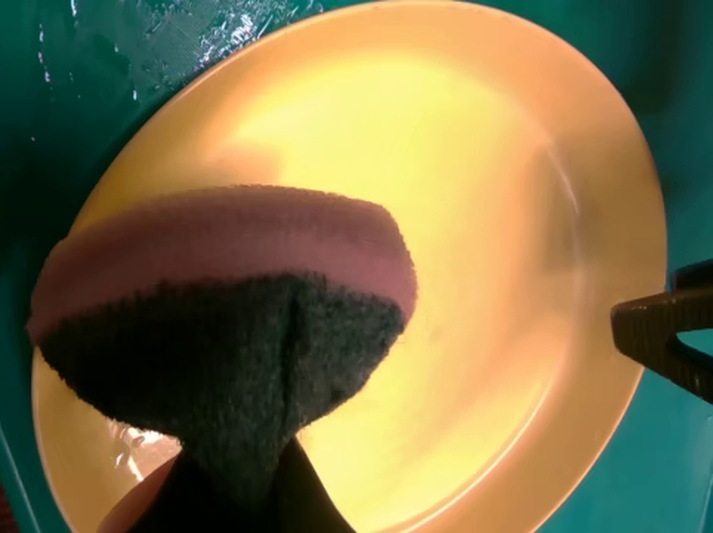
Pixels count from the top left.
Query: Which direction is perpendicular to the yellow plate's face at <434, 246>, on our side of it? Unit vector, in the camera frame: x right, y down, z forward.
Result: (0.47, 0.29, -0.83)
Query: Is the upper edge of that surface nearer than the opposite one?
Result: Yes.
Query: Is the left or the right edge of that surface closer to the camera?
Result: The left edge.
